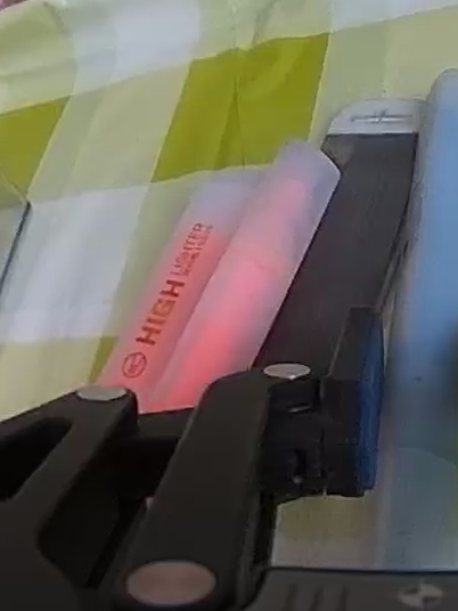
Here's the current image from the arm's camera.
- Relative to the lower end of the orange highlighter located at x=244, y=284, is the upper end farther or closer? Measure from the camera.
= farther
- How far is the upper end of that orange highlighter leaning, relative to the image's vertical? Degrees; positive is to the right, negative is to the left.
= 28
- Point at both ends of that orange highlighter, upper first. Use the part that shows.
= x=318, y=148 and x=173, y=421
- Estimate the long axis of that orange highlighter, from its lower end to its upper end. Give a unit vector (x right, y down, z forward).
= (0.44, -0.83, 0.34)
